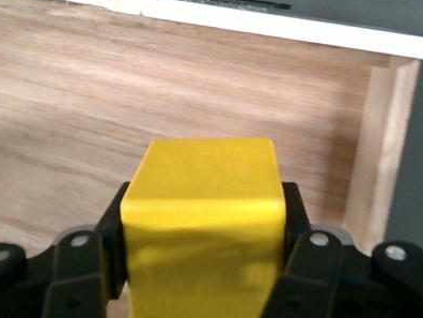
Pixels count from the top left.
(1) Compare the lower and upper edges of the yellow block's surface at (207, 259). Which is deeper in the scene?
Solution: lower
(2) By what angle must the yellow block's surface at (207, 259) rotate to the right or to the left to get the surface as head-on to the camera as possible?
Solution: turn it 1° right
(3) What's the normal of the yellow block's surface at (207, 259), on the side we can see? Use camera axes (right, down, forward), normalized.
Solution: [-0.01, 0.43, -0.90]
